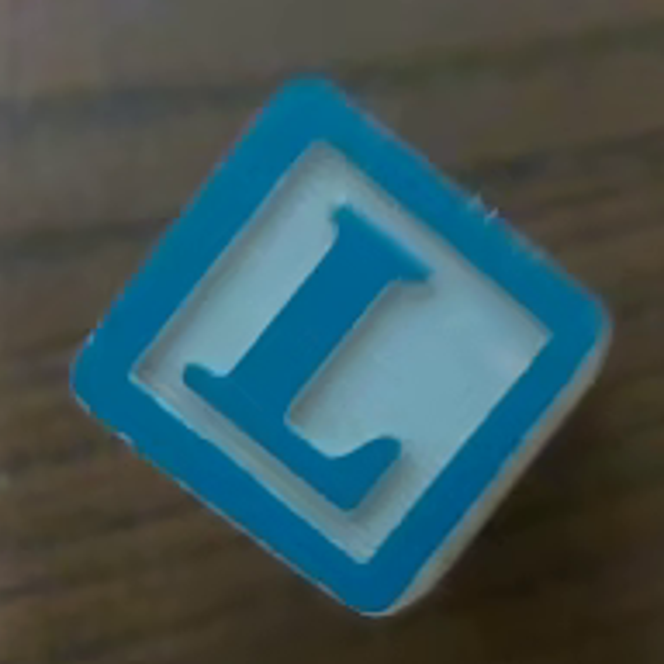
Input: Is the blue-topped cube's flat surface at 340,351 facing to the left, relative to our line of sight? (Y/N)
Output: Y
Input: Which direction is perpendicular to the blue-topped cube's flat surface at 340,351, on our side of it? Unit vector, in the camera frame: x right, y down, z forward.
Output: x=-0.18, y=-0.15, z=-0.97
